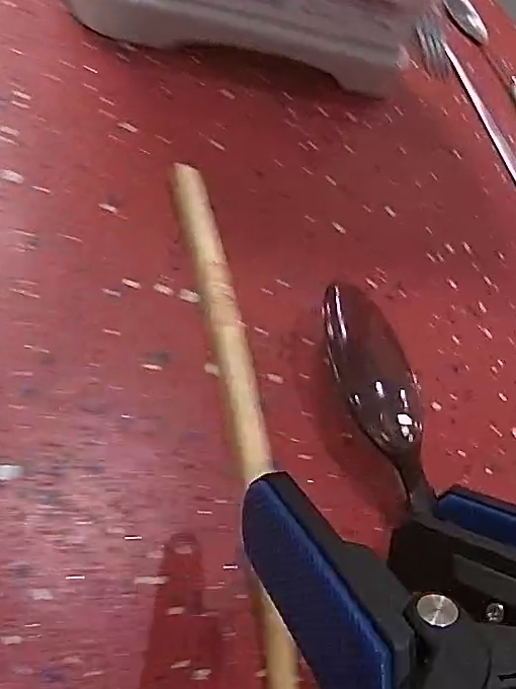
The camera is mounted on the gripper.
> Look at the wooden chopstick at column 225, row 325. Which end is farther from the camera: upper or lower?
the upper end
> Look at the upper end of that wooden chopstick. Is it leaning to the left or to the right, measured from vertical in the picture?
to the left
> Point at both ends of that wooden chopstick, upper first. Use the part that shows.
column 181, row 162 and column 257, row 490
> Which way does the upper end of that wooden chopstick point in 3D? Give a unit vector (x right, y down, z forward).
[-0.23, -0.89, 0.38]
